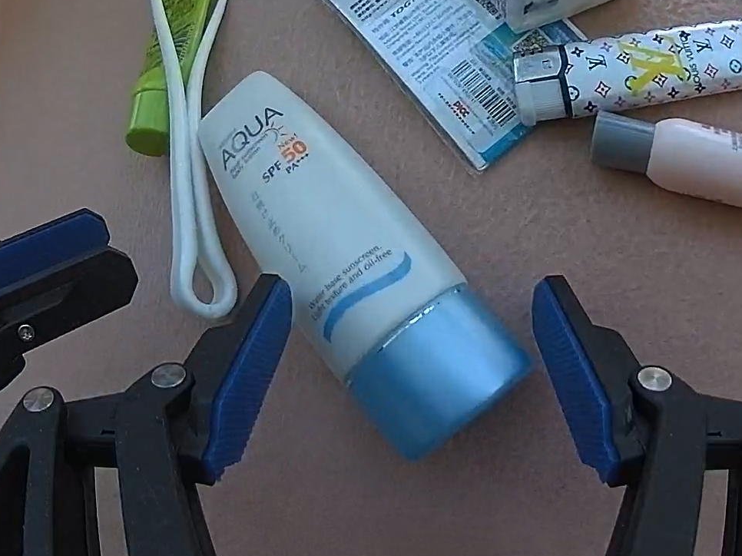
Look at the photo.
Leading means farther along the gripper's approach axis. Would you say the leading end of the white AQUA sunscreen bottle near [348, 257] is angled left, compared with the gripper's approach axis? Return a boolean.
True

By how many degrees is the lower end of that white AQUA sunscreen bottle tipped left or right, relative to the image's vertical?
Right by 36°.

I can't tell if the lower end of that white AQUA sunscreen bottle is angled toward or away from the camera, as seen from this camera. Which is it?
Toward the camera.

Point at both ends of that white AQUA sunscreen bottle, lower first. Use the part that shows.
[476, 419] and [232, 86]

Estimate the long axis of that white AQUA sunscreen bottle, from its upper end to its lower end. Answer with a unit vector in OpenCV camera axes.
[0.56, 0.75, -0.34]

